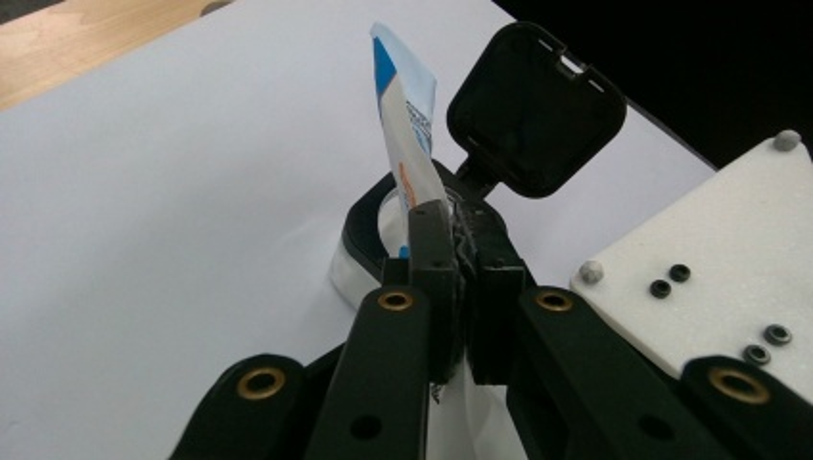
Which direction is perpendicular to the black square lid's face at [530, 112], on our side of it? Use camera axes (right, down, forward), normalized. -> x=-0.51, y=0.48, z=-0.72
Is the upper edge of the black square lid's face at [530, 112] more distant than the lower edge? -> No
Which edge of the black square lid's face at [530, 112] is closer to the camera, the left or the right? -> Right
